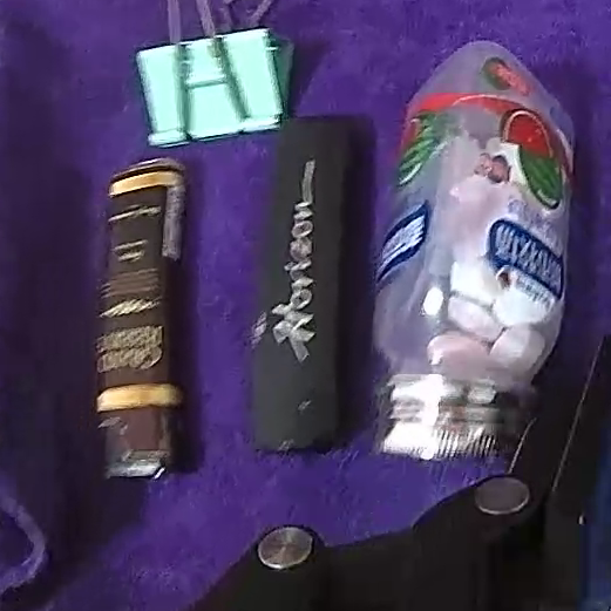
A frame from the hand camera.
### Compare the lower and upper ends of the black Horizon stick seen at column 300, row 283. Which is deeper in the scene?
The upper end.

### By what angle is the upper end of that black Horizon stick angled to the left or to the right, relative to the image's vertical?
4° to the right.

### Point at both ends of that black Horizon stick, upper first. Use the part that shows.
column 318, row 115 and column 297, row 453

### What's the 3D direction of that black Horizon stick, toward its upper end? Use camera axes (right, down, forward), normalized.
(0.07, -0.94, 0.33)

